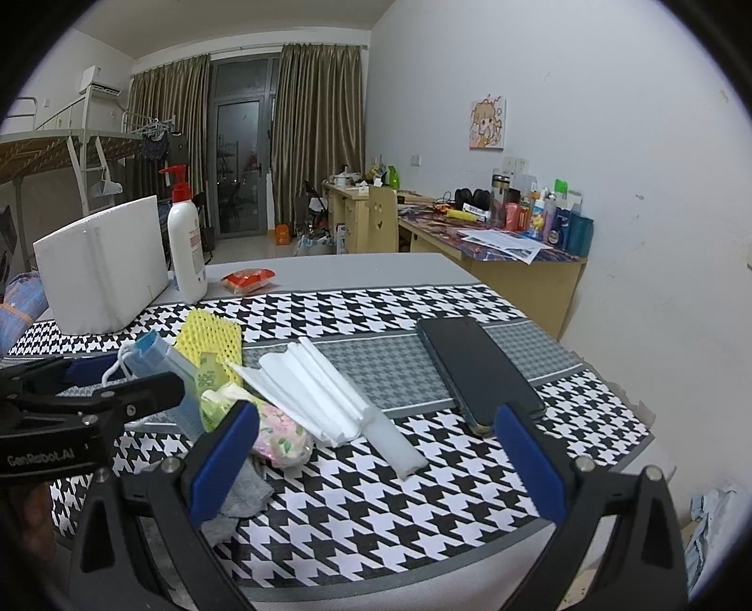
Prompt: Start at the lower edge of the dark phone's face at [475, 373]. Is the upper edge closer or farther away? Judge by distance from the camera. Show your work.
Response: Normal (right, down, forward): [0.05, -0.89, -0.46]
Result: farther away

